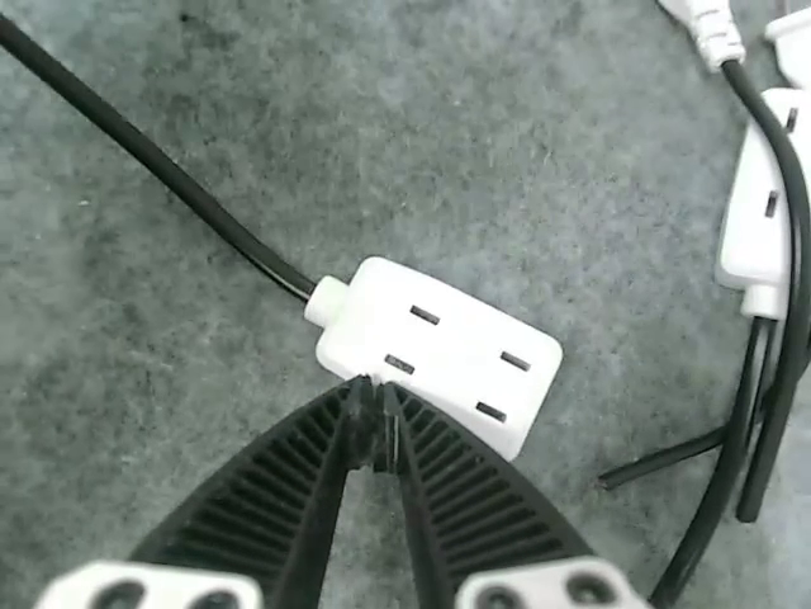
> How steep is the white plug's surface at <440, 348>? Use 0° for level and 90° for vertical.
10 degrees
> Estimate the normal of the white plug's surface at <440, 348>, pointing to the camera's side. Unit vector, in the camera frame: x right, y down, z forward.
[-0.03, -0.06, -1.00]
